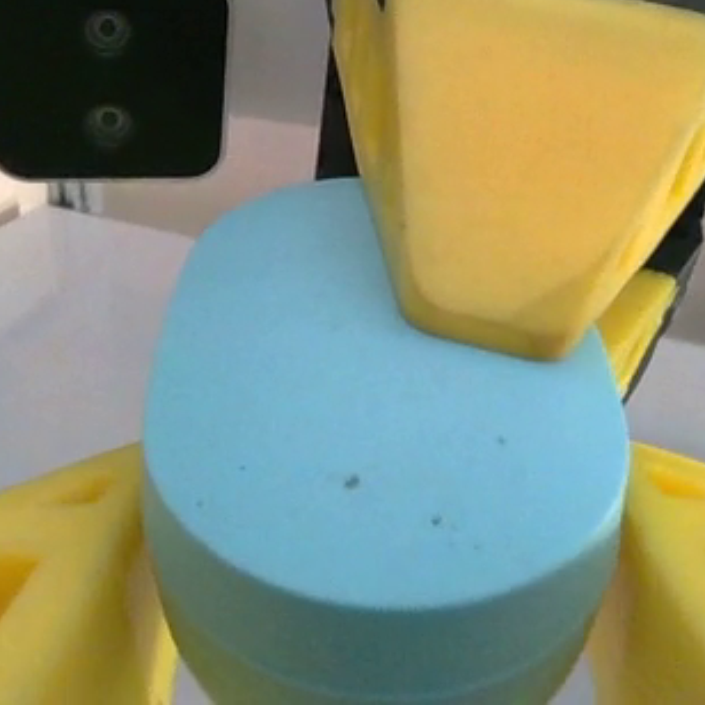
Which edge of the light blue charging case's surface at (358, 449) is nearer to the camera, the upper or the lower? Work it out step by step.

Normal (right, down, forward): (0.05, -0.62, -0.79)
Result: Lower.

